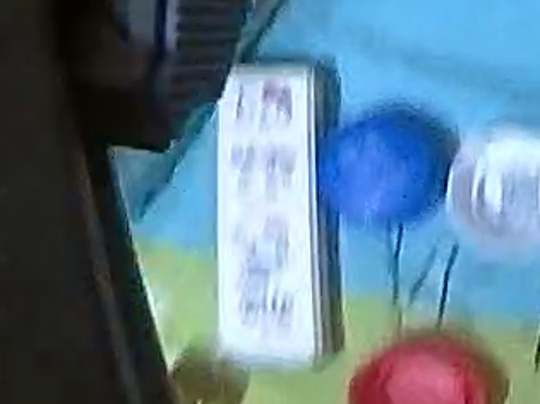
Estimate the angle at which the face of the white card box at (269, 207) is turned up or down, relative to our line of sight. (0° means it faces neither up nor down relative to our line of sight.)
5° up
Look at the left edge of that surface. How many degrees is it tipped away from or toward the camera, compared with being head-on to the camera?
20° away
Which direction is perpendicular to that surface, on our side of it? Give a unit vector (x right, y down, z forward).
x=-0.34, y=-0.08, z=-0.94
